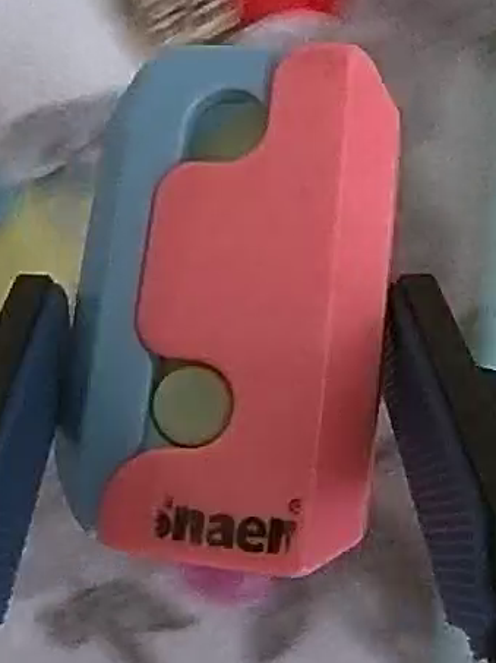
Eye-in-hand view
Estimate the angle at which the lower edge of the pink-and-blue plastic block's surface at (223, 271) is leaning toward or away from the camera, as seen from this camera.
toward the camera by 7°
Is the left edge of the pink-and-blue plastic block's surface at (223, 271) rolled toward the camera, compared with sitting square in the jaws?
no
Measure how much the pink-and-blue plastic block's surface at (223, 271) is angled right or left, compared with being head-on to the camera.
left by 12°
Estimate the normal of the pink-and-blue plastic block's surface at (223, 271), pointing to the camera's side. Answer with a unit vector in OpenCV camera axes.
x=-0.17, y=-0.05, z=-0.98
